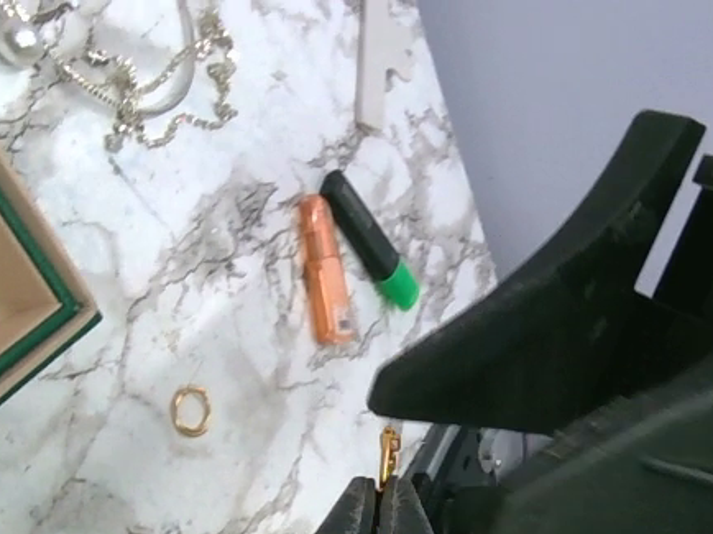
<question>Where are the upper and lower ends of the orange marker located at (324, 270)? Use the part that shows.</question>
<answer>(311, 194) and (336, 344)</answer>
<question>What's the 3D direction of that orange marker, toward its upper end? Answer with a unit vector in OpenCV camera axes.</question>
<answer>(-0.15, -0.98, 0.16)</answer>
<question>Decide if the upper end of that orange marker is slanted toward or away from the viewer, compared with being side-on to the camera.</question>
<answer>Away.</answer>
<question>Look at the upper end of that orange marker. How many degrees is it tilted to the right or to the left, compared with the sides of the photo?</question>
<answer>9° left.</answer>
